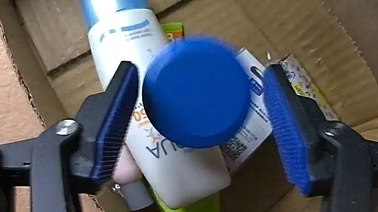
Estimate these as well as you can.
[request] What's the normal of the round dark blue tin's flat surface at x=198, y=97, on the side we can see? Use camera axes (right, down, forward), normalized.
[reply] x=0.10, y=0.10, z=-0.99
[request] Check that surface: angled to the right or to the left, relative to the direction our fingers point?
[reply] right
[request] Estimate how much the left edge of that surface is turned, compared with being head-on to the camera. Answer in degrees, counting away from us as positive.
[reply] -8
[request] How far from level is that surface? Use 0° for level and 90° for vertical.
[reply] 16°
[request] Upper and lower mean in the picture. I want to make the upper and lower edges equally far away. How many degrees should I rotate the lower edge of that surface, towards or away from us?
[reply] turn it 4° towards us
